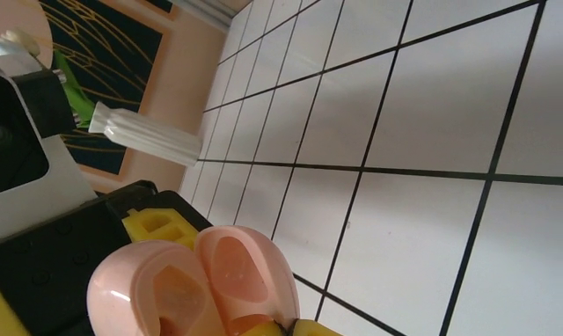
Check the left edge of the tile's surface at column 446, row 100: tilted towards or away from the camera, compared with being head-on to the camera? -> away
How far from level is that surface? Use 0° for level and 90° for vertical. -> 0°
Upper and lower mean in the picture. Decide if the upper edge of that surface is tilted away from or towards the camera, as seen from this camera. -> away
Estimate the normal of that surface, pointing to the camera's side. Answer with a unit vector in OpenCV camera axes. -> (-0.82, -0.31, -0.48)
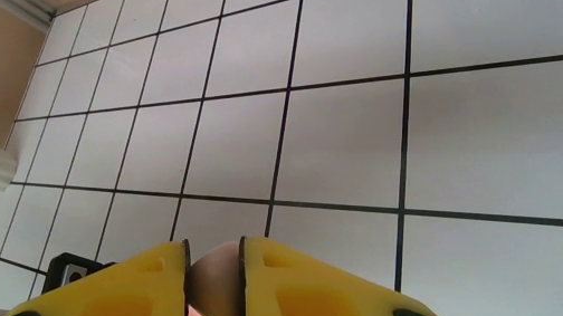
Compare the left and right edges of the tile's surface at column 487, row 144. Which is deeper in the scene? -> left
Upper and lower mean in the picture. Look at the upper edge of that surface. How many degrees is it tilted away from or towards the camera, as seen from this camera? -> 20° away
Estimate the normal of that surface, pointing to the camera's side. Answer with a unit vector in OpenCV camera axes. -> (-0.49, -0.31, -0.81)
